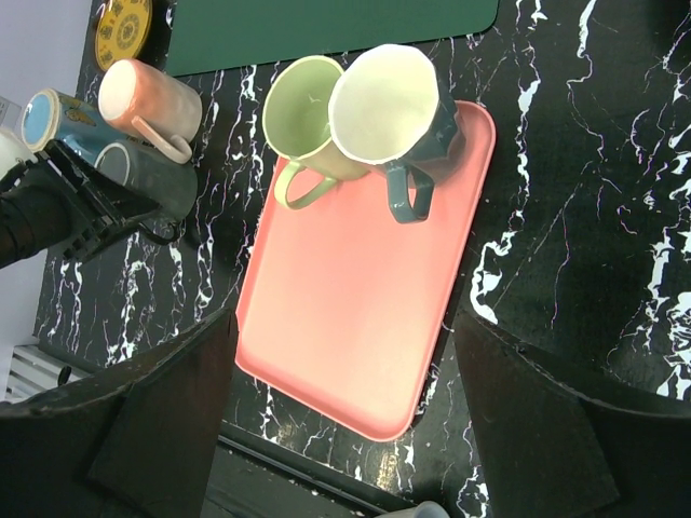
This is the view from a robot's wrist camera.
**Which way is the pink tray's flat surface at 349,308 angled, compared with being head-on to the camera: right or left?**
left

